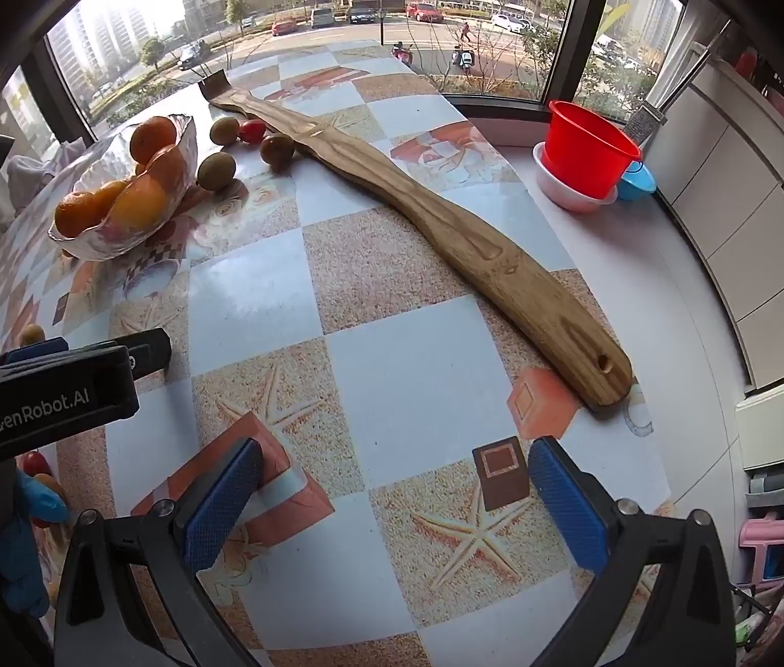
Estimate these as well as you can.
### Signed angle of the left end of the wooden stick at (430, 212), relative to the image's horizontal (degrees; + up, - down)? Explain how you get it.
Ends: left (199, 84); right (624, 396)
Result: 36

